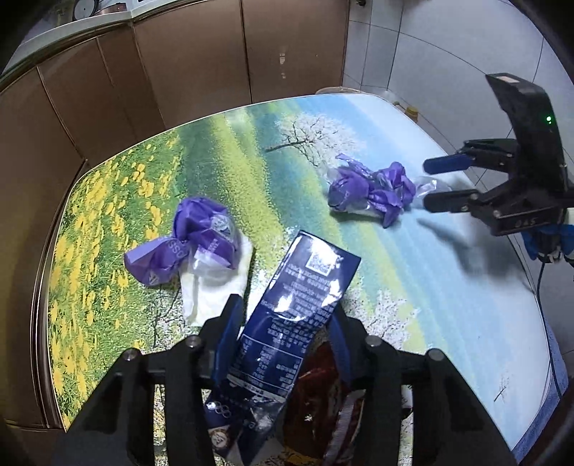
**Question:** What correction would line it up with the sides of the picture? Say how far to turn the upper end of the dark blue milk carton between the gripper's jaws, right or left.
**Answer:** Turn it 27 deg left

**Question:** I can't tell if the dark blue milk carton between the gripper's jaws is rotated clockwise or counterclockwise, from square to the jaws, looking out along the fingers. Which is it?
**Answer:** Clockwise

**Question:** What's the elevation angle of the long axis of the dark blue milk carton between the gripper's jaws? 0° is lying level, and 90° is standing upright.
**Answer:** 4 deg

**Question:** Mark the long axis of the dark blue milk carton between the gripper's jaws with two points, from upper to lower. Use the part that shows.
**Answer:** (325, 241) and (216, 453)

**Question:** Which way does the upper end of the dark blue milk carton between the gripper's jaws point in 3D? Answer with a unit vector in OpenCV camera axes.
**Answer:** x=0.43, y=-0.81, z=0.40

